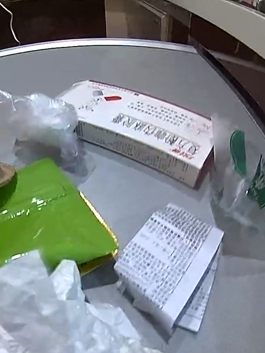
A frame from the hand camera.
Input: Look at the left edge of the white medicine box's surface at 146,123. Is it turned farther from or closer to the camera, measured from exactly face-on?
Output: closer
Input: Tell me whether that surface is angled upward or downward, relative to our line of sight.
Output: up
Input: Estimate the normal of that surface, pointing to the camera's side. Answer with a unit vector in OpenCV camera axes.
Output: x=0.08, y=-0.70, z=-0.71
